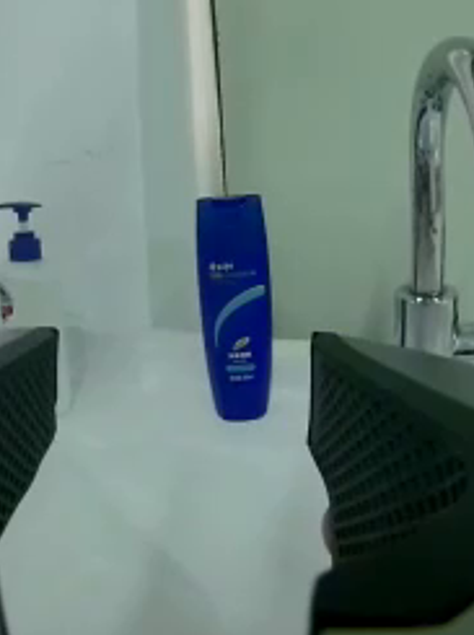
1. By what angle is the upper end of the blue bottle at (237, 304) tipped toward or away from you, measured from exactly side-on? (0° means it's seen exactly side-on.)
19 deg toward me.
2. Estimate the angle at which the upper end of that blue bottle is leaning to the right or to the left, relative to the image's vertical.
3 deg to the left.
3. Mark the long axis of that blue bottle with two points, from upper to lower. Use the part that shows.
(230, 196) and (242, 420)
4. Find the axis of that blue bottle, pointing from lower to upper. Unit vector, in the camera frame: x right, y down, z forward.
x=-0.05, y=-0.94, z=-0.34
